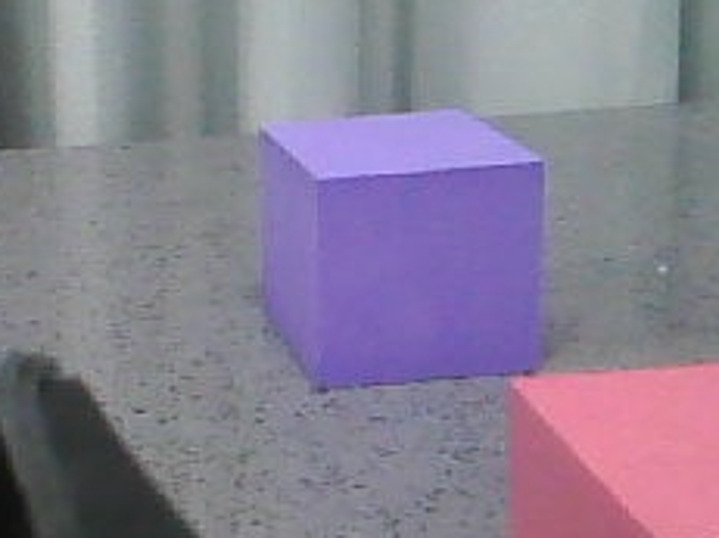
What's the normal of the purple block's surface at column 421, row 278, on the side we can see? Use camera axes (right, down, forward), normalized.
x=0.30, y=0.35, z=-0.89
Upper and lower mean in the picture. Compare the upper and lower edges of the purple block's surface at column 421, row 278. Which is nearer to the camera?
Upper.
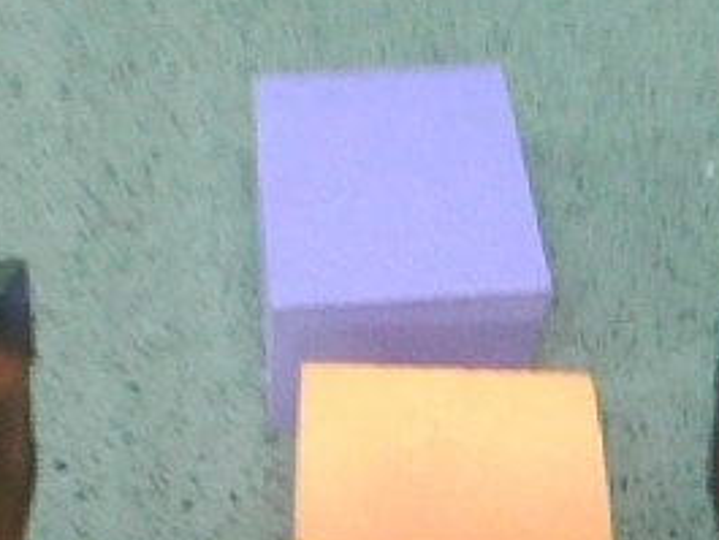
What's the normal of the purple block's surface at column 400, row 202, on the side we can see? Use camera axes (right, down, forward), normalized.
x=0.03, y=-0.49, z=-0.87
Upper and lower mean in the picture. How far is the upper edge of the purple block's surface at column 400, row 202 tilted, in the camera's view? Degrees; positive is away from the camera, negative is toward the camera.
32
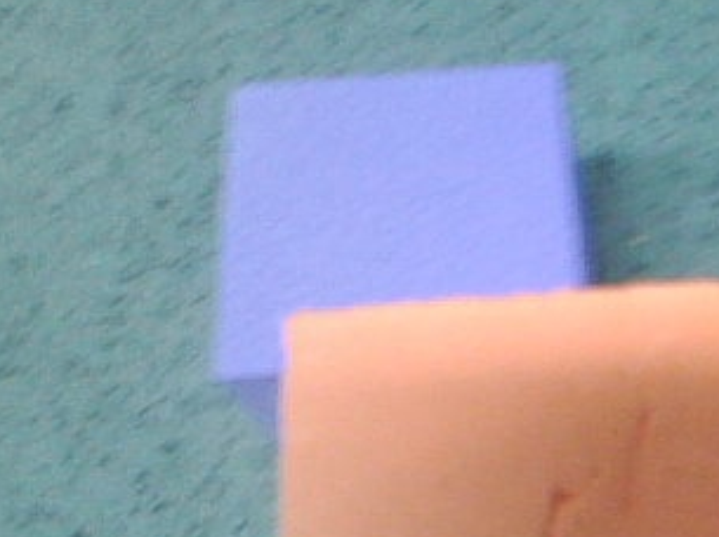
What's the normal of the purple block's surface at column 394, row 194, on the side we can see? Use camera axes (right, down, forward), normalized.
x=-0.26, y=-0.52, z=-0.81
